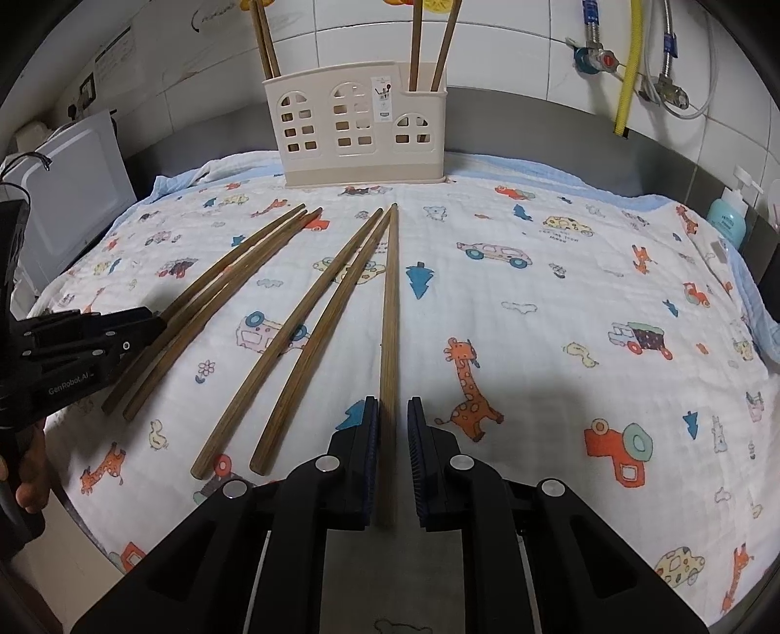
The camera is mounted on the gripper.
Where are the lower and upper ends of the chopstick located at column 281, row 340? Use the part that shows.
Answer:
column 196, row 478 and column 382, row 210
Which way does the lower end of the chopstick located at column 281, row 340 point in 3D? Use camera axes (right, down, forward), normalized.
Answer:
[-0.33, 0.69, -0.65]
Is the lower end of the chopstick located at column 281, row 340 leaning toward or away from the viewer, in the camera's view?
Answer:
toward the viewer
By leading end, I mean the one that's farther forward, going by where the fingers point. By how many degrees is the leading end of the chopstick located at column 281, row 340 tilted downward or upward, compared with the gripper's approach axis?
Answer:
upward by 35°
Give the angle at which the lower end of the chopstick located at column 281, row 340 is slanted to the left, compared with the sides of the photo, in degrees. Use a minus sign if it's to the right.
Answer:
35
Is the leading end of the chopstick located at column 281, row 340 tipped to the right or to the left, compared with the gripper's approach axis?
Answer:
to the right
